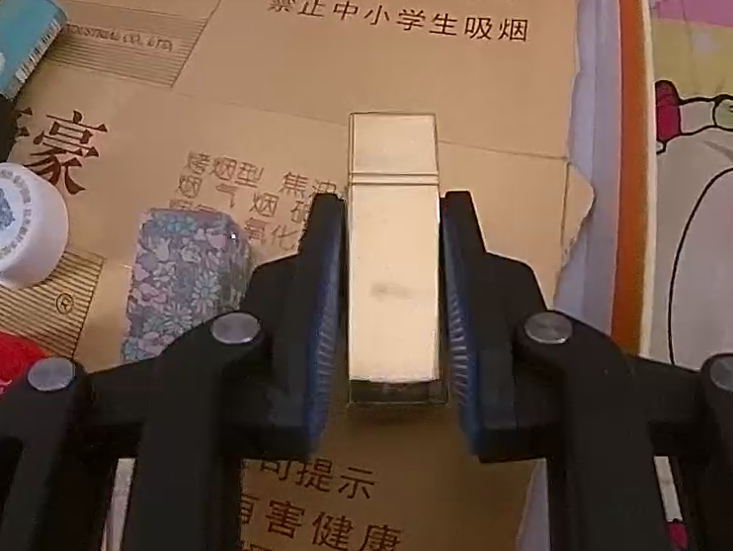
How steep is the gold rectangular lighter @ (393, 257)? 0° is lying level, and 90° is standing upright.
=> 1 deg
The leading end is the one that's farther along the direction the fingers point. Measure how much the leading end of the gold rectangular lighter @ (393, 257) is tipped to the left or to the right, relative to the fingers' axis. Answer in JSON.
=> {"direction": "right", "degrees": 1}
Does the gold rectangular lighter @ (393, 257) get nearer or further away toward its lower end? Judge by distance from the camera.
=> Nearer
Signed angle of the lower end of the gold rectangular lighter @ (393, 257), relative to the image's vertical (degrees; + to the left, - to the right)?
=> 1
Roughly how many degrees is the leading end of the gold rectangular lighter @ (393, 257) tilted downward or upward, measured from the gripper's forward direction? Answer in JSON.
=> {"direction": "up", "degrees": 37}
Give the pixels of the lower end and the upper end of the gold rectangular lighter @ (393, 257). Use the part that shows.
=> (391, 402) and (396, 112)
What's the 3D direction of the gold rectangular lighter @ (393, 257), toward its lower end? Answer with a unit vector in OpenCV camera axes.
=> (-0.04, 0.95, -0.30)
